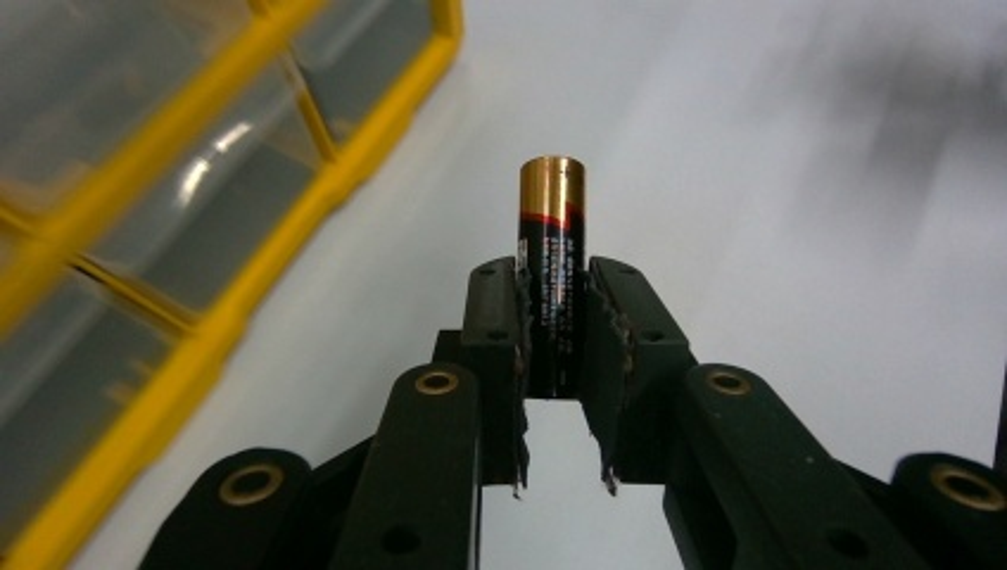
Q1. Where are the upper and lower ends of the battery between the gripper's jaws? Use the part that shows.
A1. [551, 157] and [555, 398]

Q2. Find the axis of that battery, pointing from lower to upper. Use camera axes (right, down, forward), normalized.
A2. [-0.01, -1.00, 0.03]

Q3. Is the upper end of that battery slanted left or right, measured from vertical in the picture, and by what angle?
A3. 1 degree left

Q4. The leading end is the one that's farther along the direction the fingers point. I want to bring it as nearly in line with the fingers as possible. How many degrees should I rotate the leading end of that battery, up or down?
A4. Turn it 71 degrees down

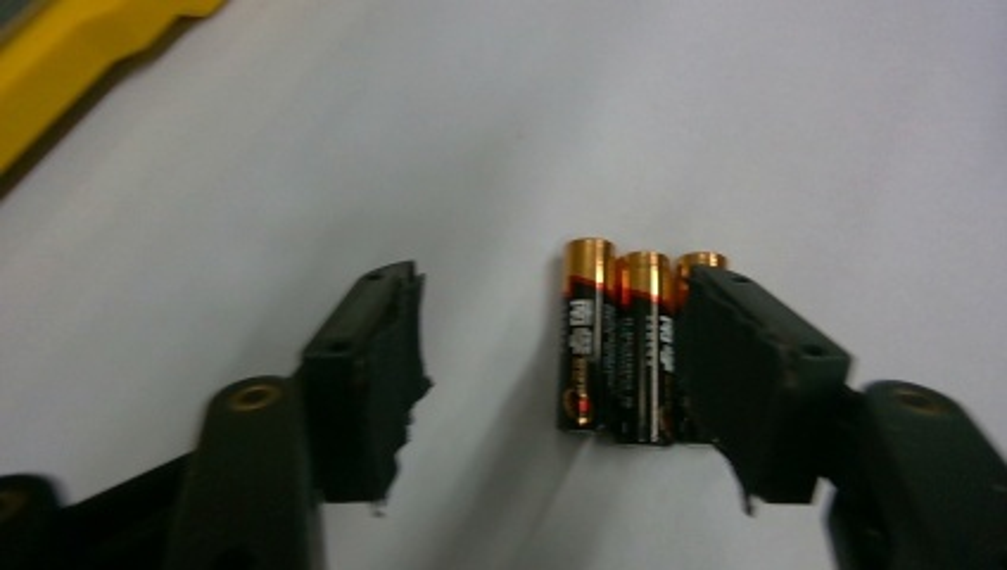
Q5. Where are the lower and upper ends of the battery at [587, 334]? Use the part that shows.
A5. [583, 432] and [592, 238]

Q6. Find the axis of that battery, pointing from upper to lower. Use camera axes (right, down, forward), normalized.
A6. [-0.09, 0.95, -0.30]

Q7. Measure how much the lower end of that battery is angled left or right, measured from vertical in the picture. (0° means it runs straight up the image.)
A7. 3 degrees left

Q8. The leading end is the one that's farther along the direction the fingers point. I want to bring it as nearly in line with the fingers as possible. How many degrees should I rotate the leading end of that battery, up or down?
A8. Turn it 55 degrees down

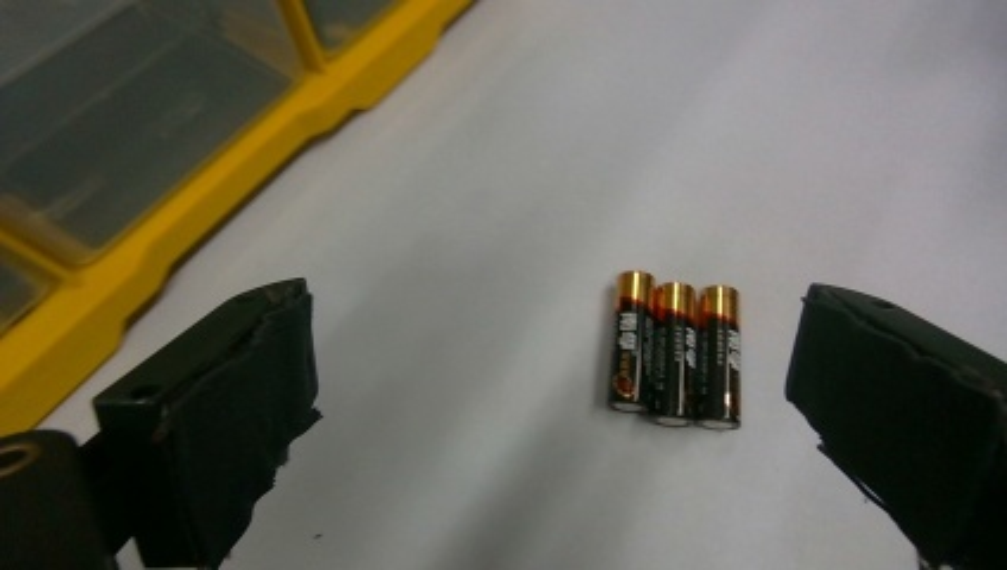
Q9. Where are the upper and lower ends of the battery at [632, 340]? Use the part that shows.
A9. [634, 271] and [629, 411]

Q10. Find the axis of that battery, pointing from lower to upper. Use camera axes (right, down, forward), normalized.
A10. [0.14, -0.90, 0.42]

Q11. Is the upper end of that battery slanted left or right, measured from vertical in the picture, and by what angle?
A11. 2 degrees right

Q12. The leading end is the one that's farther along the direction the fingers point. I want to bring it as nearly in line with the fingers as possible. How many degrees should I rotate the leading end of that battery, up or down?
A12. Turn it 48 degrees down

